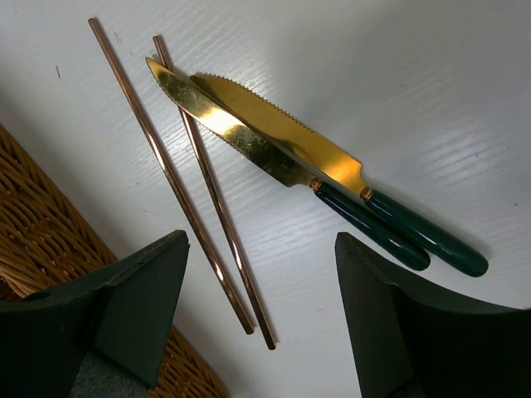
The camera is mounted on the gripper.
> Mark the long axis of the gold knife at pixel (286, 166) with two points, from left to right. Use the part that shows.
(142, 66) and (427, 266)
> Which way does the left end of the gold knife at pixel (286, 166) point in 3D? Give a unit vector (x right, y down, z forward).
x=-0.82, y=-0.56, z=-0.07
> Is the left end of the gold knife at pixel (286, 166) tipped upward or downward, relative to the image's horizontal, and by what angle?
35 degrees up
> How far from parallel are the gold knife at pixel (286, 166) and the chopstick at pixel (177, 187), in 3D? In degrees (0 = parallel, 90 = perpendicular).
37 degrees
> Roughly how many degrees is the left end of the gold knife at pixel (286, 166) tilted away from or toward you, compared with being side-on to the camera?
5 degrees toward
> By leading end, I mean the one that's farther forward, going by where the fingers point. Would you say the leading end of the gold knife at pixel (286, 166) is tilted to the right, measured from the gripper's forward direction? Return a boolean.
false
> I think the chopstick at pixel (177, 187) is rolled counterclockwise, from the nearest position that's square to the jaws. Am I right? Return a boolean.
true
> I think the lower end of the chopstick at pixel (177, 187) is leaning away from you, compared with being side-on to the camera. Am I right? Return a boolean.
true
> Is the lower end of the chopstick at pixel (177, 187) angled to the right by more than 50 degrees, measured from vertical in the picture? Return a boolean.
false
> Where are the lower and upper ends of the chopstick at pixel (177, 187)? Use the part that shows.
(252, 333) and (91, 18)
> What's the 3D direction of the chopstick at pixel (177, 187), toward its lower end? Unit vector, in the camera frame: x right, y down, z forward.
x=0.35, y=0.86, z=0.36
